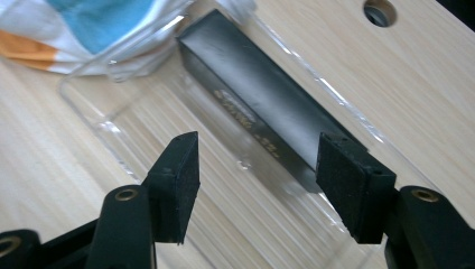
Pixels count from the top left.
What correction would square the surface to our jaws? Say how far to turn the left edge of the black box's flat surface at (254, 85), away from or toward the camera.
Turn it 5° away from the camera
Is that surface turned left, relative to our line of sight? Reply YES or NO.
NO
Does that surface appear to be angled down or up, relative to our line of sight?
Up
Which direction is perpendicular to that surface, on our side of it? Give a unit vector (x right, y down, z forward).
x=0.09, y=-0.23, z=-0.97
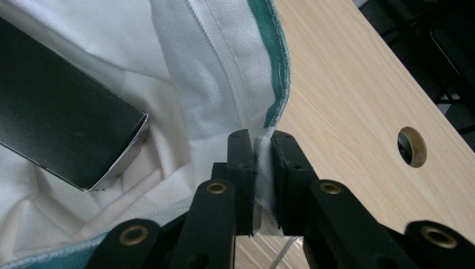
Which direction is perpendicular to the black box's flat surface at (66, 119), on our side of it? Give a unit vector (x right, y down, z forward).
x=0.34, y=-0.21, z=-0.92
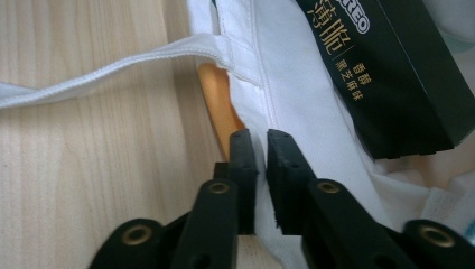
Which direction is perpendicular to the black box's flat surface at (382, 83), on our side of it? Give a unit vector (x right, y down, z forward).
x=-0.80, y=0.38, z=-0.46
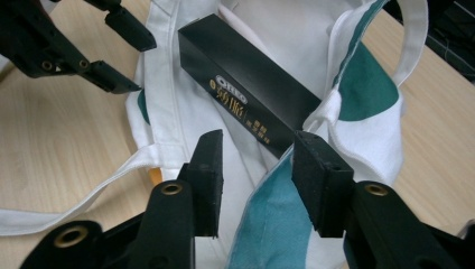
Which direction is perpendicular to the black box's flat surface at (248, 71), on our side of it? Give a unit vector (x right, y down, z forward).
x=0.14, y=-0.47, z=-0.87
